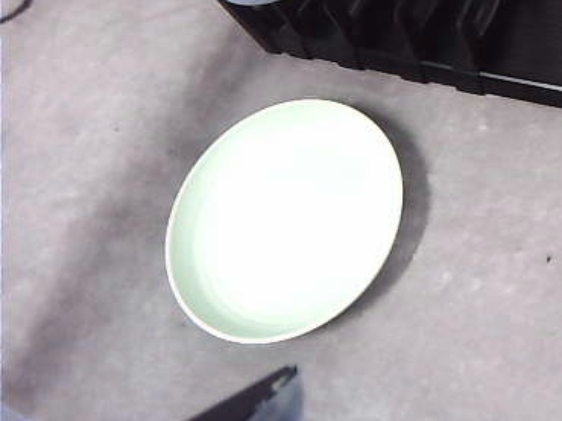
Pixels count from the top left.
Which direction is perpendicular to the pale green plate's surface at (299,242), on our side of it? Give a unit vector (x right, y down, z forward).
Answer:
x=-0.52, y=-0.38, z=-0.76
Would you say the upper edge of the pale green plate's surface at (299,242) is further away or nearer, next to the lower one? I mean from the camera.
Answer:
further away
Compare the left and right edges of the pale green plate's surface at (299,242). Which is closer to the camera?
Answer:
right
